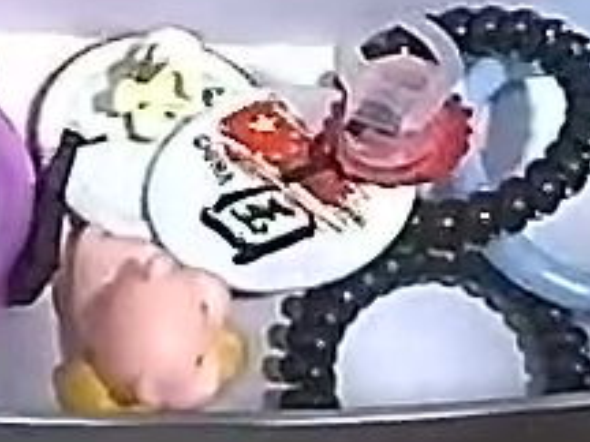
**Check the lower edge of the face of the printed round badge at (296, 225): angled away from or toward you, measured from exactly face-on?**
Toward.

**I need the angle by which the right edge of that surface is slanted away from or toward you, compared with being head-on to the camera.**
0 deg.

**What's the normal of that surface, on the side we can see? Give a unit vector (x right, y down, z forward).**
(0.00, -0.46, -0.89)

